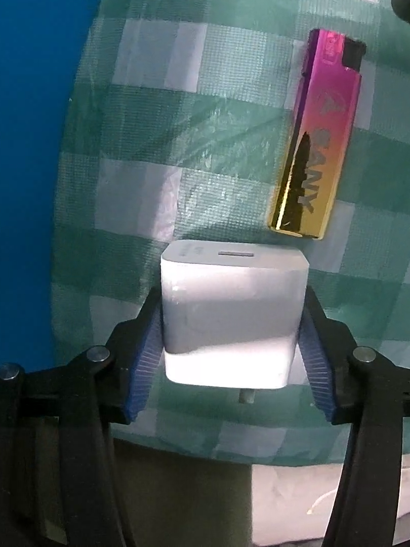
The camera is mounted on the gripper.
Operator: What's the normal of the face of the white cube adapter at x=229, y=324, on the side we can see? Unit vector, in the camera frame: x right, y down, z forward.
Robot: [-0.11, 0.36, -0.92]
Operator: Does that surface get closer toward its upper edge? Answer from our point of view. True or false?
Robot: True
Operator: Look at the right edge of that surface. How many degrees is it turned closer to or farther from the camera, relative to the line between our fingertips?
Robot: 2° closer
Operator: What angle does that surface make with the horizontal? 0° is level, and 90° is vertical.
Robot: 1°
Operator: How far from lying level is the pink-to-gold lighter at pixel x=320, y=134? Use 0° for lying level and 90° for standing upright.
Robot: 3°
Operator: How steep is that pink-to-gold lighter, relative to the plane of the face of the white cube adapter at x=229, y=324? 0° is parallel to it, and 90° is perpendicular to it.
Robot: 2°
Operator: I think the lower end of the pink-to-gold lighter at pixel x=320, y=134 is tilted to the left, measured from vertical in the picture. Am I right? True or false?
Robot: True
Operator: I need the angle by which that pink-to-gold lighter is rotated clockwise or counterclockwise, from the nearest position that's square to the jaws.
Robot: 11° CW
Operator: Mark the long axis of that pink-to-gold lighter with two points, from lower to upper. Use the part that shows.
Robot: x=296, y=237 and x=338, y=32
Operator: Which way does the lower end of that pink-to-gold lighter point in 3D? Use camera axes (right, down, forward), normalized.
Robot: [-0.17, 0.90, 0.40]
